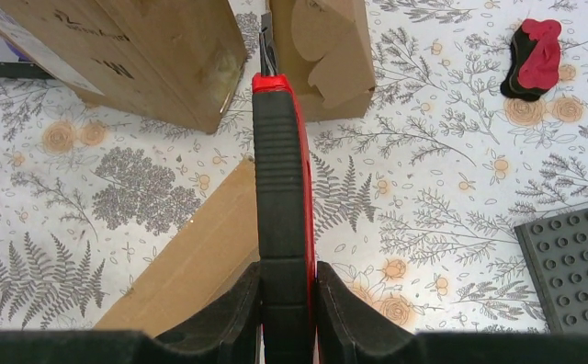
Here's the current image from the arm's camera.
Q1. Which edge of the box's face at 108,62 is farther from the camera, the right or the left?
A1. left

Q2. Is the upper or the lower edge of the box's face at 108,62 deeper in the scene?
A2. lower

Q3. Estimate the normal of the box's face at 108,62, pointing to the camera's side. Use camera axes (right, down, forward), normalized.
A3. [-0.29, 0.93, -0.22]

